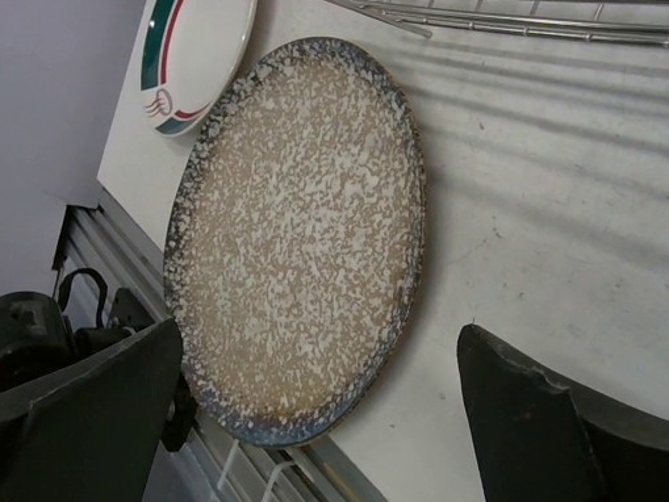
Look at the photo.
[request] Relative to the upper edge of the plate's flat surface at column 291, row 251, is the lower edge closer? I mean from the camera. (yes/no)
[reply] yes
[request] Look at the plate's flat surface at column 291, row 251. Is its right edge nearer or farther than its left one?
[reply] nearer
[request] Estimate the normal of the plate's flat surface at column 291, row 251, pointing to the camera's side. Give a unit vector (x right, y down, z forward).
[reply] [-0.72, -0.13, -0.68]
